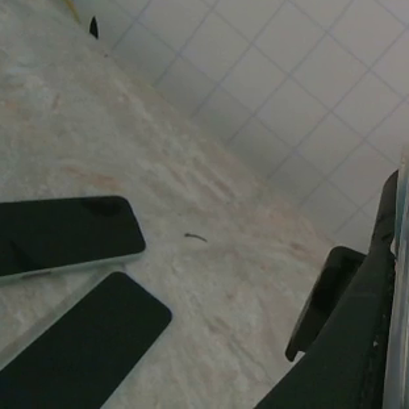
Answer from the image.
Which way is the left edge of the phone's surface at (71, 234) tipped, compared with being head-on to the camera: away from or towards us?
Towards.

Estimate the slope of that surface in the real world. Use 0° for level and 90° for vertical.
1°.

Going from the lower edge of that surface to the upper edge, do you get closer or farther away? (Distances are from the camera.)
Farther away.

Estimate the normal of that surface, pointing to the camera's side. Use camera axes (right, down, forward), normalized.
[0.47, -0.58, -0.66]

